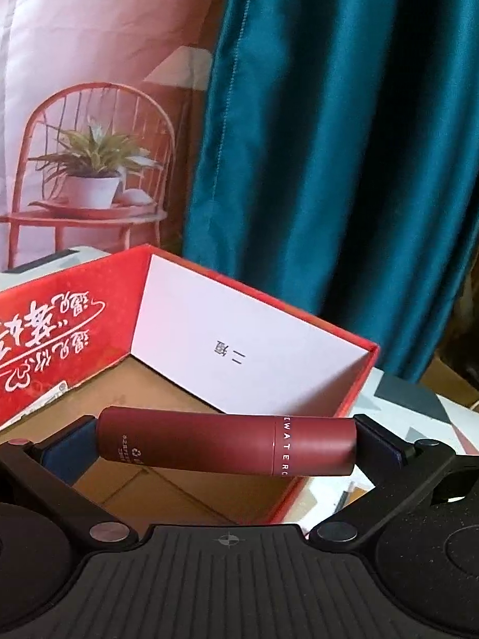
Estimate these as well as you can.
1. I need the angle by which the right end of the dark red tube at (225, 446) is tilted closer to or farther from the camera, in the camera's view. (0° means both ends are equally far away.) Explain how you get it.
Ends: right (356, 449); left (95, 432)
Axis, left to right (right, down, forward): [1.00, 0.05, -0.03]
Result: 3 degrees closer
